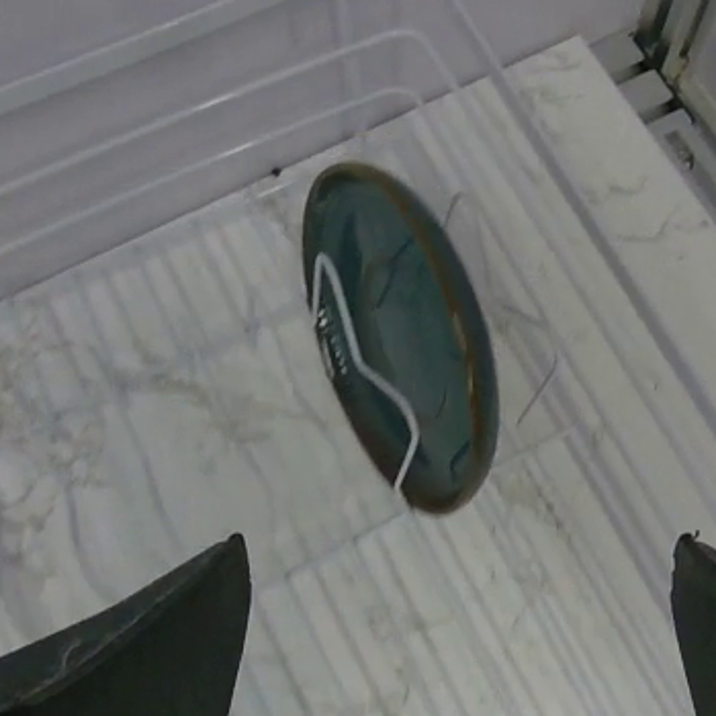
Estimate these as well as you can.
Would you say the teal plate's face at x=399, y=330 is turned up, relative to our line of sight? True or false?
false
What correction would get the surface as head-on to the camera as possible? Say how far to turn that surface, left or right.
turn it right by 63°
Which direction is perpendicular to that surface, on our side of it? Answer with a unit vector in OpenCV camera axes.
(-0.88, 0.28, -0.38)
